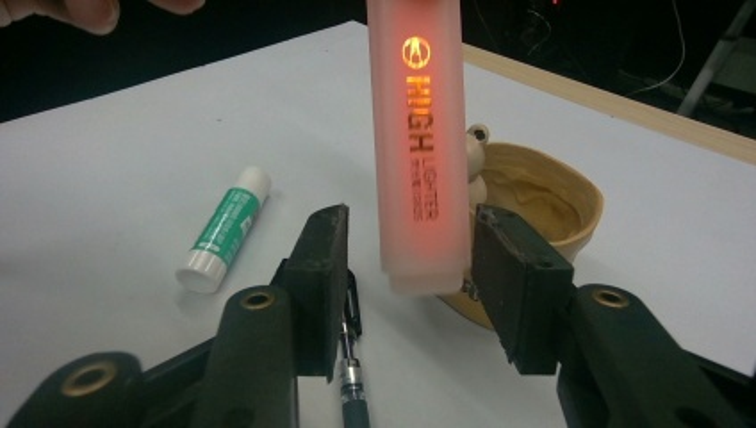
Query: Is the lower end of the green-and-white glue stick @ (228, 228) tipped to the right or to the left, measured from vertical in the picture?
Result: To the left
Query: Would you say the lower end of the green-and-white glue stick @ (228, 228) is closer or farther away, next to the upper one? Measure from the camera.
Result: Closer
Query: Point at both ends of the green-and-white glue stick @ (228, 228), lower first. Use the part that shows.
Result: (192, 290) and (261, 169)
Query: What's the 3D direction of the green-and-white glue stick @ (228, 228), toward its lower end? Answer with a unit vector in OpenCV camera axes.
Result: [-0.15, 0.70, -0.70]
